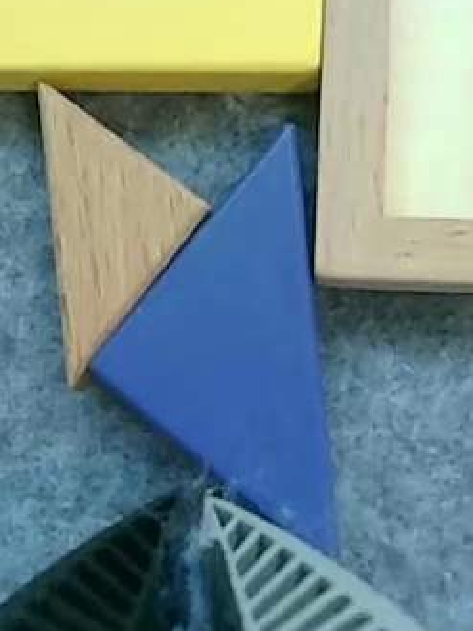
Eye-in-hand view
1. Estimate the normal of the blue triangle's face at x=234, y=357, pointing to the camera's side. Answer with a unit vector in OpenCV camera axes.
(-0.07, -0.16, -0.98)
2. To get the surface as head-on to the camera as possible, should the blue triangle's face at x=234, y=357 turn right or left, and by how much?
Turn it right by 4 degrees
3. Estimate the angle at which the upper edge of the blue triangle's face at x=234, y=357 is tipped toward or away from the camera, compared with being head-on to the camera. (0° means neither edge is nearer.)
Away by 7 degrees
